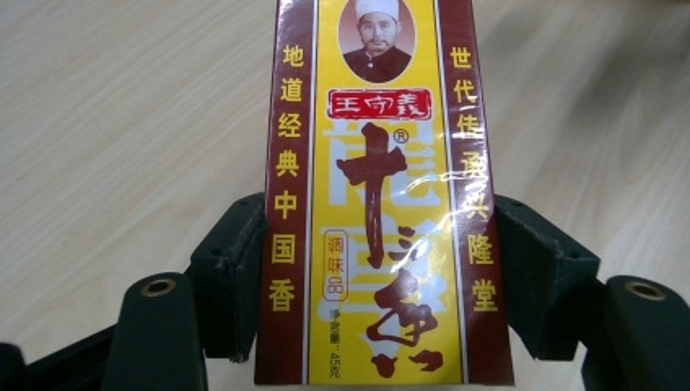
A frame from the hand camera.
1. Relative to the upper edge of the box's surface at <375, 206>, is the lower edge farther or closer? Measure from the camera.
closer
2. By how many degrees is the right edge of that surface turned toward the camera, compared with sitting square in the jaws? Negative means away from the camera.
-1
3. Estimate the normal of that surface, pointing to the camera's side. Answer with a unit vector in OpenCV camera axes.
[0.01, -0.26, -0.97]
